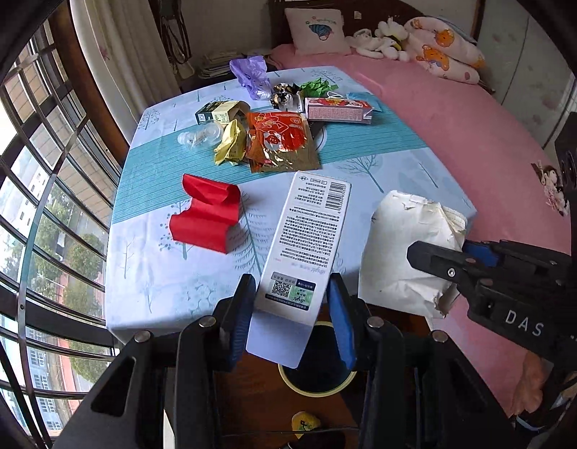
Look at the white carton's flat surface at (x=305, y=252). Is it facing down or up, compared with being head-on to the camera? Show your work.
Normal (right, down, forward): x=-0.11, y=-0.29, z=-0.95
Result: Up.
